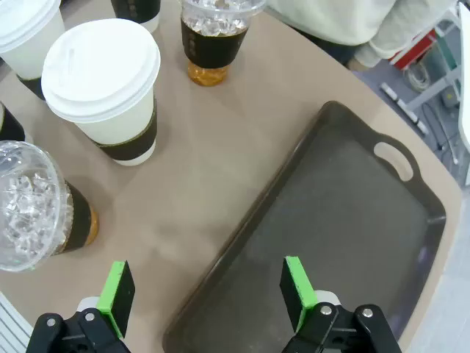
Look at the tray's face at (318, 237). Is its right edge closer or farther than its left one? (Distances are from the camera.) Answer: Farther.
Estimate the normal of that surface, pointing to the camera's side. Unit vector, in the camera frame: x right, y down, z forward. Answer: (0.18, -0.24, -0.95)
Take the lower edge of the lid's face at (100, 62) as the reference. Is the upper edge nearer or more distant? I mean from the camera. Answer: More distant.
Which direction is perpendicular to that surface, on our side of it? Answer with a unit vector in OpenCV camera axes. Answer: (0.24, -0.25, -0.94)
